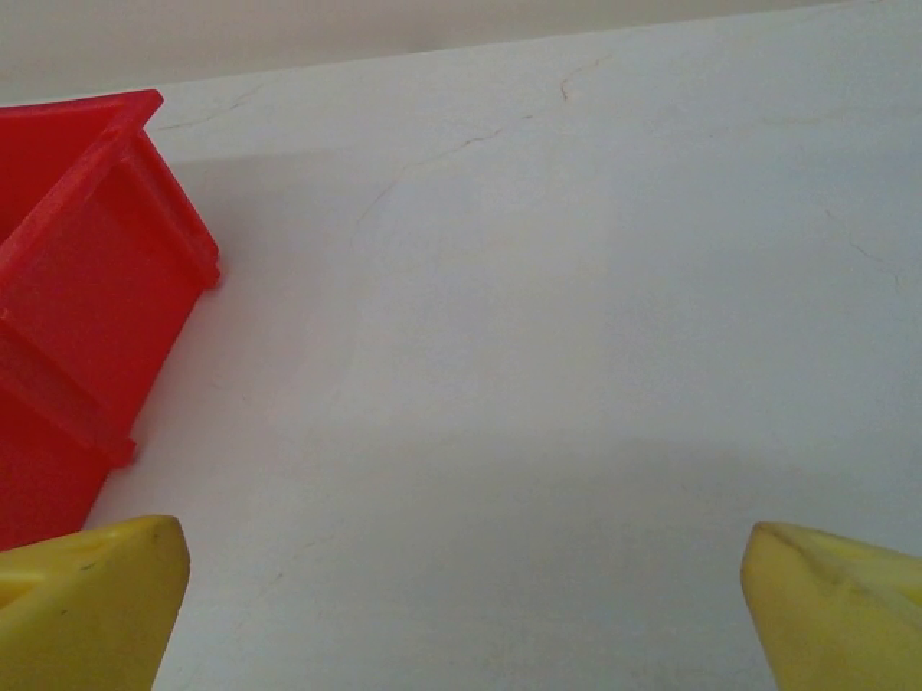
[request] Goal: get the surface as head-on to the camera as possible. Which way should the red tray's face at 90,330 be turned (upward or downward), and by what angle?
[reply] turn it 1° down
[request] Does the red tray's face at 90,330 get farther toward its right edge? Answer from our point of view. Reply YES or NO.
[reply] YES
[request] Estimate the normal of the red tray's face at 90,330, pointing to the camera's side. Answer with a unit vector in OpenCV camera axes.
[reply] (1.00, 0.00, -0.07)
